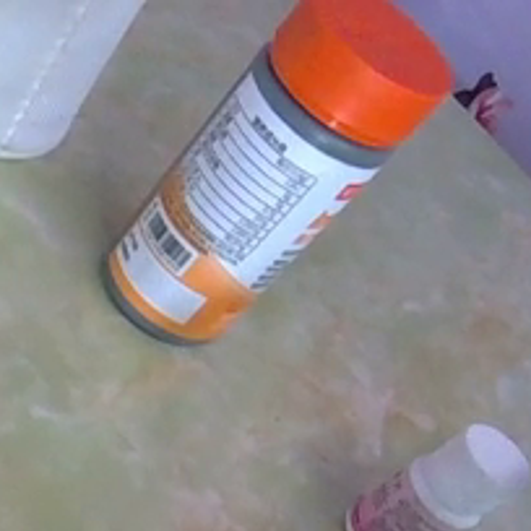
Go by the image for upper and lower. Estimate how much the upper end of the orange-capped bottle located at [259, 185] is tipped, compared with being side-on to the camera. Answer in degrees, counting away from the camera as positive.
-23
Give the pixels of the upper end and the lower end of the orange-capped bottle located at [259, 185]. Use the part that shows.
[410, 20] and [133, 323]
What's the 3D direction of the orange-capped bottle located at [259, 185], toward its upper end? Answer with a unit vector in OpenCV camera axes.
(0.63, -0.65, -0.42)
